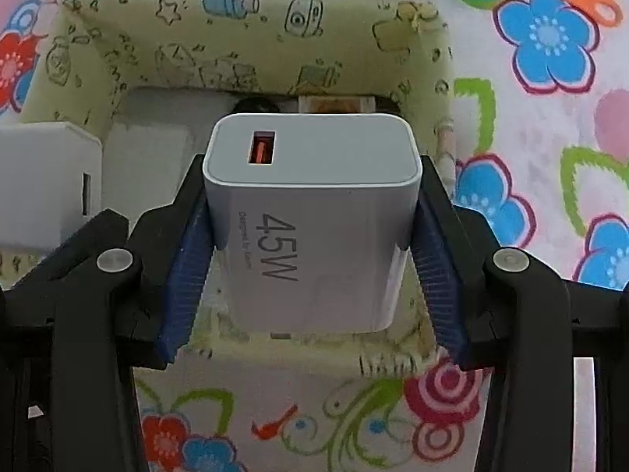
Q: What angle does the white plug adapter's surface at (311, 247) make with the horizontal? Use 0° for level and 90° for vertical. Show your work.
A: Normal (right, down, forward): [-0.01, 0.74, -0.67]
Up: [-0.04, -0.11, -0.99]
Result: 54°
